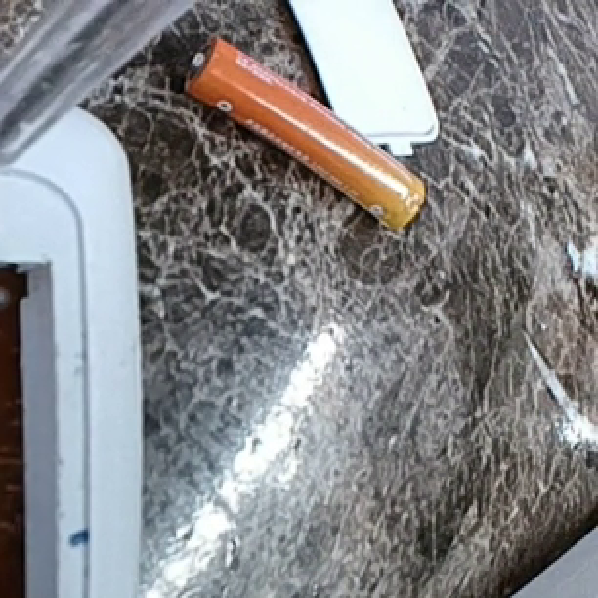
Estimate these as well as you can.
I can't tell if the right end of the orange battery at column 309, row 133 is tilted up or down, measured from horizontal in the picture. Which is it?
down
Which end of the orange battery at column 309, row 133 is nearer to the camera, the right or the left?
the left end
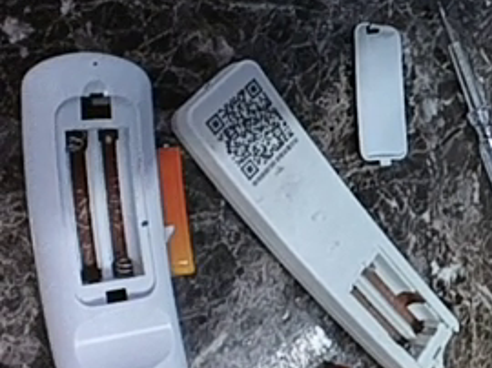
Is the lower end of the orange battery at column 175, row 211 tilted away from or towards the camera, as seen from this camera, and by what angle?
away from the camera by 2°
